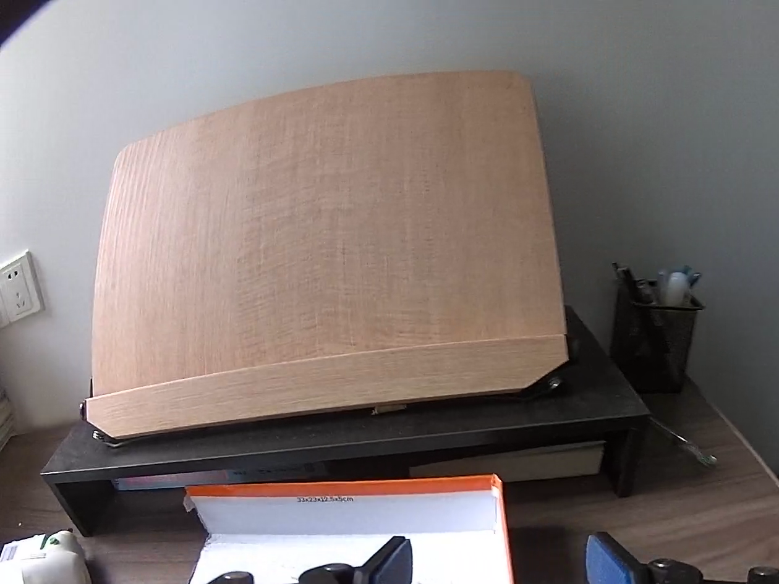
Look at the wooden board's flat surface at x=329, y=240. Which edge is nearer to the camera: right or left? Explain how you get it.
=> Normal (right, down, forward): (-0.11, -0.25, -0.96)
Result: The right edge.
